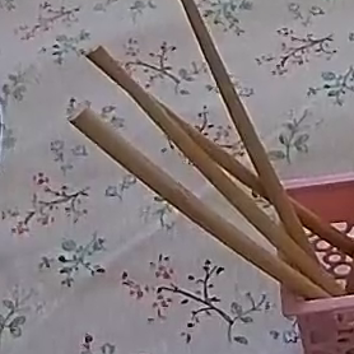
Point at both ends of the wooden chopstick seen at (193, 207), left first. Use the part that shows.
(75, 113) and (316, 294)
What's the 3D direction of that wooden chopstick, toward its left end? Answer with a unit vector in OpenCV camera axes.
[-0.66, -0.54, -0.52]
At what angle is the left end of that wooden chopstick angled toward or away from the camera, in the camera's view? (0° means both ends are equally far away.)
toward by 35°
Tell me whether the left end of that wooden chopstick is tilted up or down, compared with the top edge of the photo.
up
